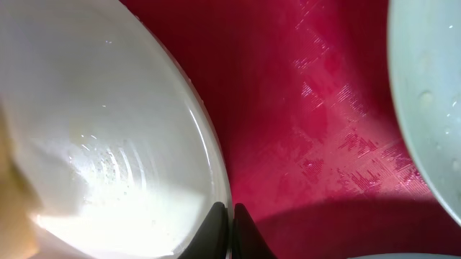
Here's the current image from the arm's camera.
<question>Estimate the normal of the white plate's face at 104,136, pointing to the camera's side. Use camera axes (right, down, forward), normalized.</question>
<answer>[-0.22, 0.36, -0.91]</answer>
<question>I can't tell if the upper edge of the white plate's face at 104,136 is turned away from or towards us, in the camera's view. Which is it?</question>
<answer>Towards</answer>
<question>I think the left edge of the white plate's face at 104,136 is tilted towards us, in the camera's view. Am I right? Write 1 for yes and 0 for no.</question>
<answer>0</answer>
